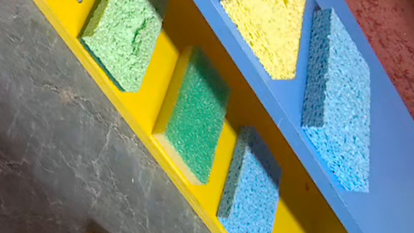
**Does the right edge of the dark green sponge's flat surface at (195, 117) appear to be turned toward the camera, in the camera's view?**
no

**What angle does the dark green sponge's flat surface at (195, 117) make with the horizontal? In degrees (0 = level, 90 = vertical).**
2 deg

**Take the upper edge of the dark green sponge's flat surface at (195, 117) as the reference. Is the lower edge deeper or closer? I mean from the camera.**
closer

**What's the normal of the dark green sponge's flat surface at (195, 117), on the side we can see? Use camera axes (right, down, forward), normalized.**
[0.85, -0.11, -0.52]

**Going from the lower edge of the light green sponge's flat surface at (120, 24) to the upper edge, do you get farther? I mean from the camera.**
yes

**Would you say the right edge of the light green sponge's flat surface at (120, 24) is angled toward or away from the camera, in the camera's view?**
away

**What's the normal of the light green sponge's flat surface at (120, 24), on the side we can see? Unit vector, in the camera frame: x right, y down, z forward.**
[0.85, -0.11, -0.51]

